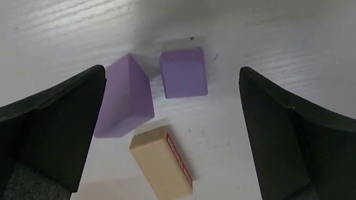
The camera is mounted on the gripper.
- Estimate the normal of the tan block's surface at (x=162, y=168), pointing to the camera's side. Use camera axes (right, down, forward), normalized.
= x=-0.06, y=0.52, z=-0.85
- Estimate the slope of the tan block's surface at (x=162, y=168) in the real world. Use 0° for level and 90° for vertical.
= 1 degree
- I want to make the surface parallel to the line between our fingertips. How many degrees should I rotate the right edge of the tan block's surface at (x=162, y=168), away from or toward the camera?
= turn it 2 degrees away from the camera
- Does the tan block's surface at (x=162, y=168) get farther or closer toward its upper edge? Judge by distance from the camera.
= closer
